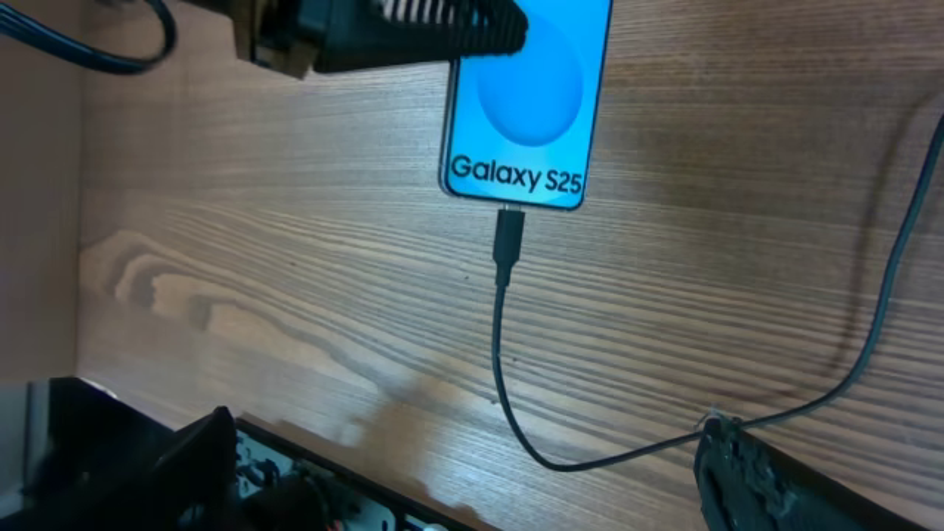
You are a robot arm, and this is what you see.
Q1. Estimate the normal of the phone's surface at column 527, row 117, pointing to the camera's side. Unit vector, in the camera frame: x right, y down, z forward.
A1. x=0.31, y=0.14, z=-0.94

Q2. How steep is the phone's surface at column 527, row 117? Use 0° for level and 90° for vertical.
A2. 47 deg

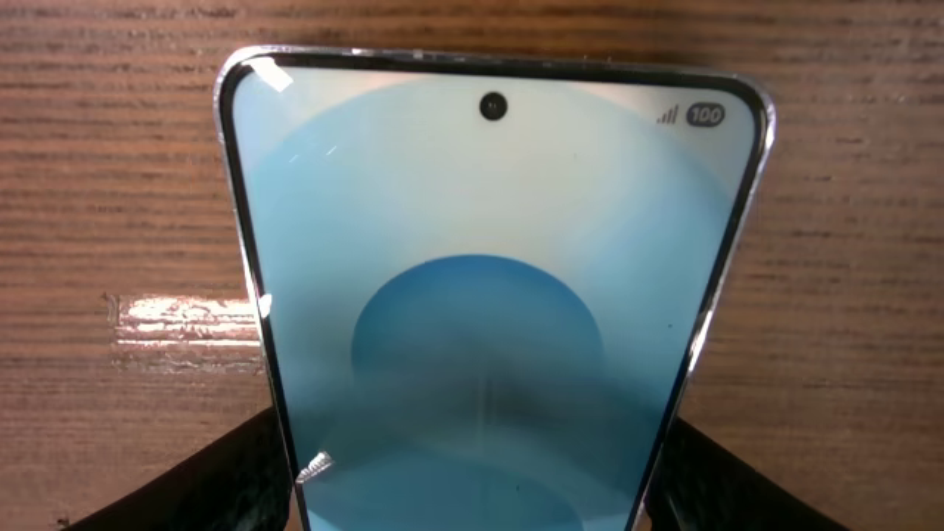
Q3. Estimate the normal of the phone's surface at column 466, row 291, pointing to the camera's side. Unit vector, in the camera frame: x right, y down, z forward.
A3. x=-0.01, y=0.45, z=-0.89

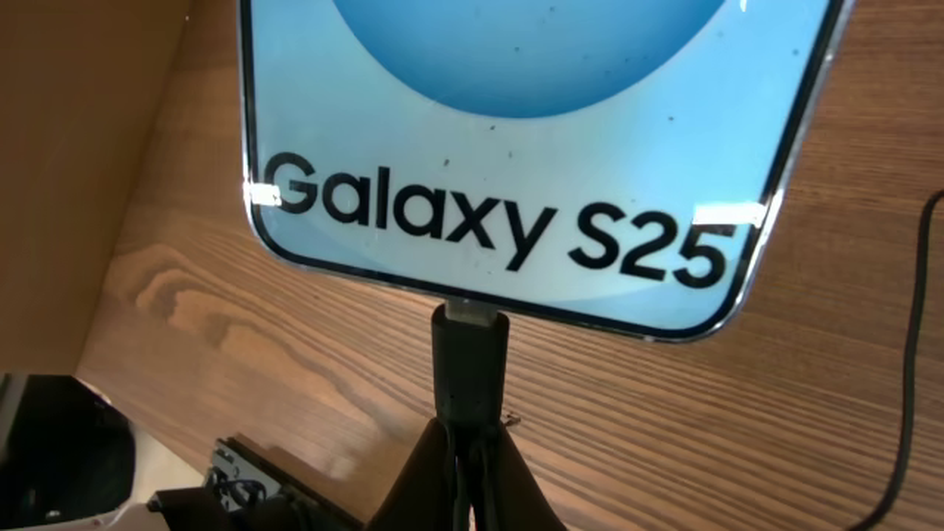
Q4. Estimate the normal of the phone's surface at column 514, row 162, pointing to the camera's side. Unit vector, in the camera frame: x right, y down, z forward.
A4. x=-0.19, y=0.26, z=-0.95

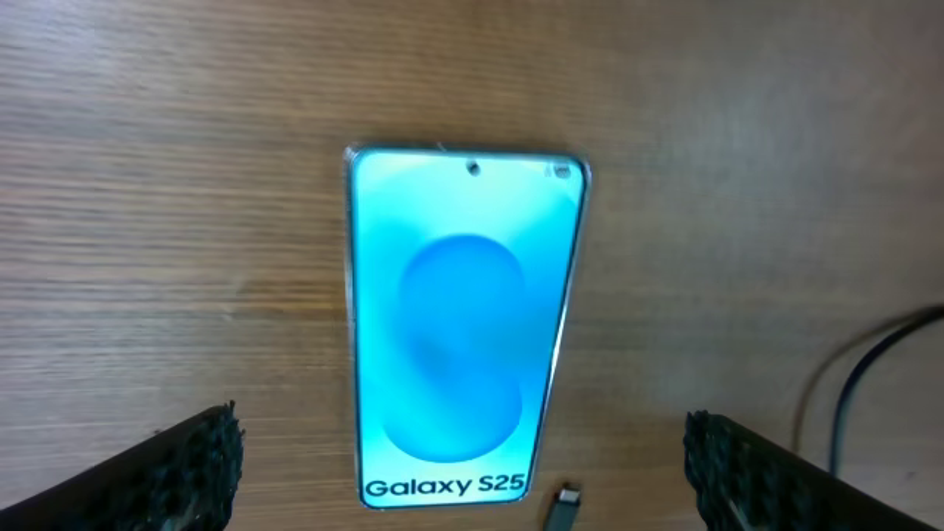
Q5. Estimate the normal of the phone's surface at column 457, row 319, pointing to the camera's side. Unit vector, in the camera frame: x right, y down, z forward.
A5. x=0.14, y=0.43, z=-0.89

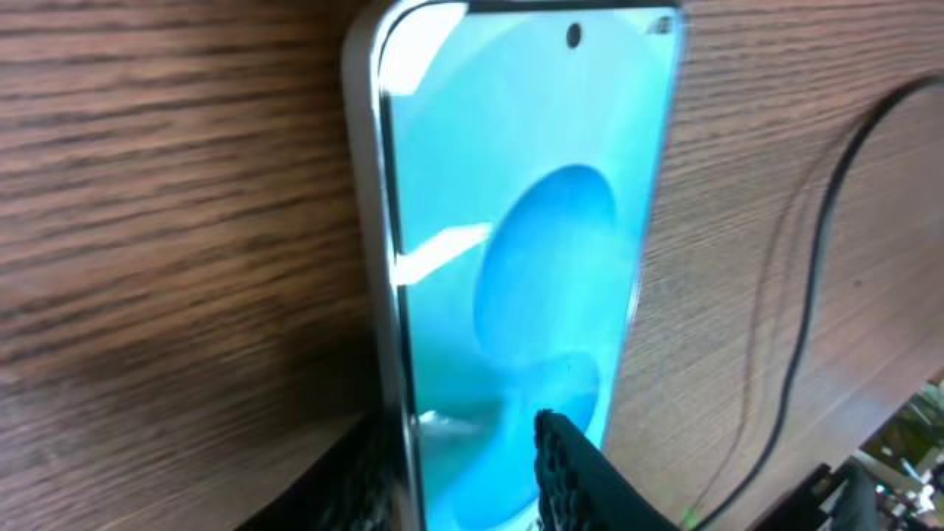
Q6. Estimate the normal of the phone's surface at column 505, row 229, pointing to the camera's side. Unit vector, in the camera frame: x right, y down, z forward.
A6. x=0.57, y=0.37, z=-0.73

